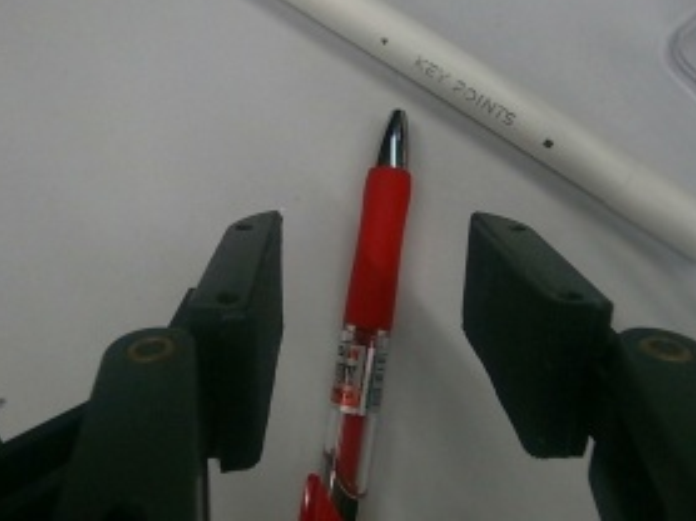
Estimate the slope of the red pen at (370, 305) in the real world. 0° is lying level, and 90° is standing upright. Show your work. Ends: lower (337, 518); upper (399, 111)
Axis, upper to lower (right, down, forward): (-0.16, 0.98, -0.09)
Up: (-0.02, -0.11, -0.99)
Result: 1°.
